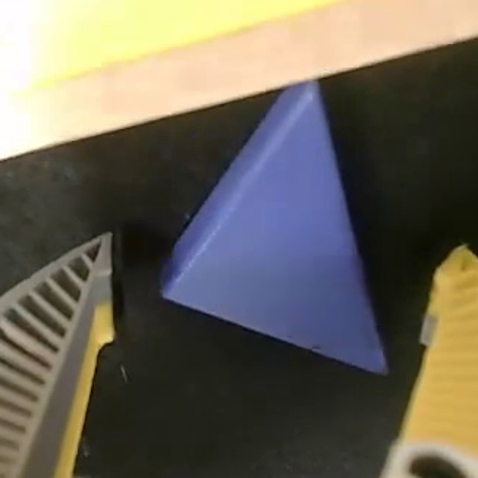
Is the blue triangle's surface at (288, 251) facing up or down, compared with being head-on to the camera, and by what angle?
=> 42° down
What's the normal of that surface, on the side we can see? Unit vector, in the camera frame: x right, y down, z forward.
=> (0.06, 0.65, -0.76)
